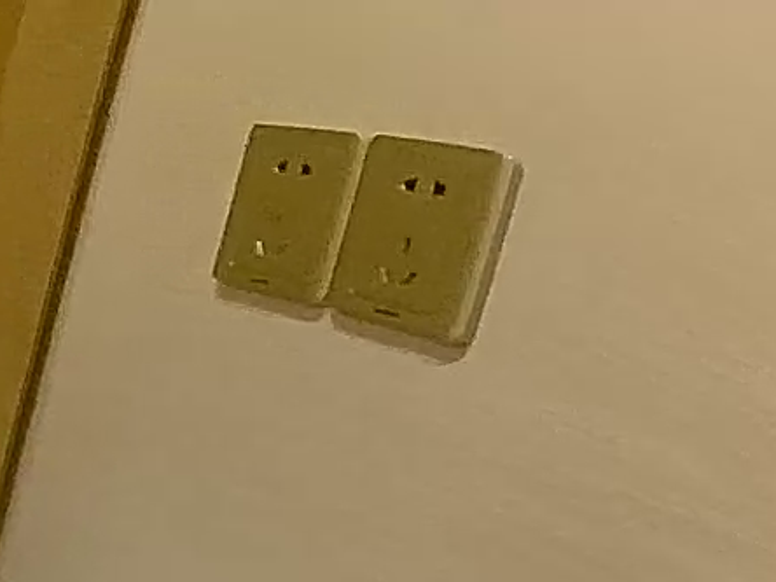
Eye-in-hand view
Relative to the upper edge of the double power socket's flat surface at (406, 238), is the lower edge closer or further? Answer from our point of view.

closer

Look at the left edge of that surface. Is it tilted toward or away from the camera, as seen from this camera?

away

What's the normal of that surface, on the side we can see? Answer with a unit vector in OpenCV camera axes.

[-0.69, -0.27, -0.68]

